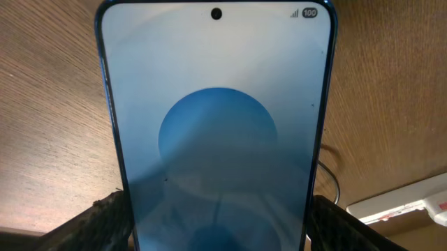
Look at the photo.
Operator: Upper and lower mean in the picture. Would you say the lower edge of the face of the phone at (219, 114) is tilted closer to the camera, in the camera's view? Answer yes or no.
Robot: No
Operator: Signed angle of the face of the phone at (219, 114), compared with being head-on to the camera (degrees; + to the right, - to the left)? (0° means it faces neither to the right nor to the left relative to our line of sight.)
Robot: -1
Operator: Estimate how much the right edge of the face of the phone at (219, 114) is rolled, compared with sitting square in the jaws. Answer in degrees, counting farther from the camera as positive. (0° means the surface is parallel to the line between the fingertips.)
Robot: 0
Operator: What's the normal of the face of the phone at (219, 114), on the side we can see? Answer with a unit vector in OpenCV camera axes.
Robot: (-0.01, 0.38, -0.92)
